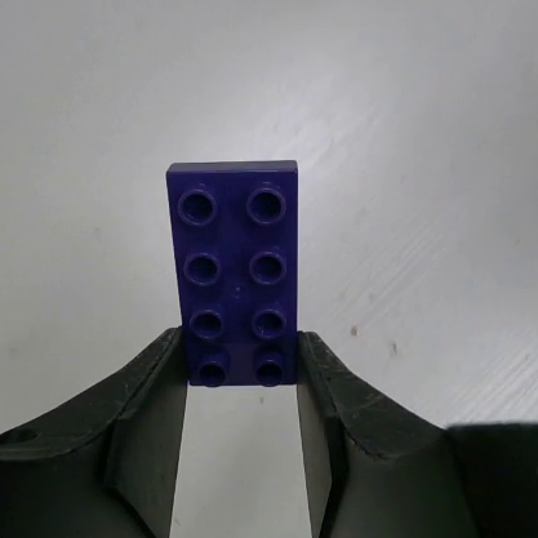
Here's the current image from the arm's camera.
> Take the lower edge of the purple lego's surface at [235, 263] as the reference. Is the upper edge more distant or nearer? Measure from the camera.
nearer
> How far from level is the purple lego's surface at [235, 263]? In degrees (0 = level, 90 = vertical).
35 deg
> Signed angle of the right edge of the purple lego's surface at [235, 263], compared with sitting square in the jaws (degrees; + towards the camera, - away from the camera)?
-2
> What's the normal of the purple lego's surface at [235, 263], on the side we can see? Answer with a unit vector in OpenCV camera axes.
[0.05, 0.41, -0.91]
